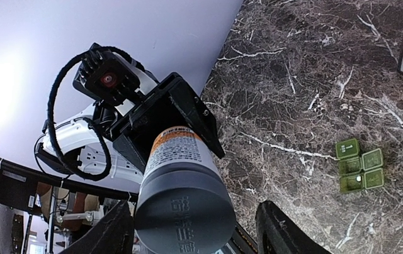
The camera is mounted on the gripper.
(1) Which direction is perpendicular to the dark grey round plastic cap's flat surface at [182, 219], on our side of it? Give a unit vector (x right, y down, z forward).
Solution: x=0.11, y=0.21, z=-0.97
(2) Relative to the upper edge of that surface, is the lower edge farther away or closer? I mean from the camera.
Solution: Farther away
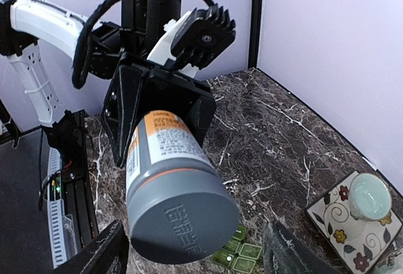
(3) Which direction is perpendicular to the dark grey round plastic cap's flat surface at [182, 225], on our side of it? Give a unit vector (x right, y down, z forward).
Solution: x=0.30, y=0.38, z=-0.88
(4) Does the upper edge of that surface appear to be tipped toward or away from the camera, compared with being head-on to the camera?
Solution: Toward
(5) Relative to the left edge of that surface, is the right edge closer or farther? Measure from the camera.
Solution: Farther
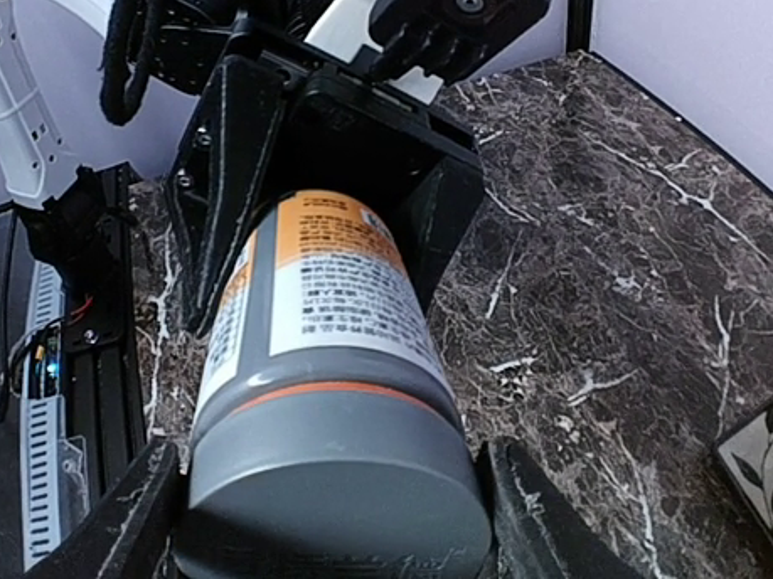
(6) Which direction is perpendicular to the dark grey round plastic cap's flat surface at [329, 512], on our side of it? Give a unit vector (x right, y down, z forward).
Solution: x=0.13, y=0.44, z=-0.89
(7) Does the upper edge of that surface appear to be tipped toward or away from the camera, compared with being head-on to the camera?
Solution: Toward
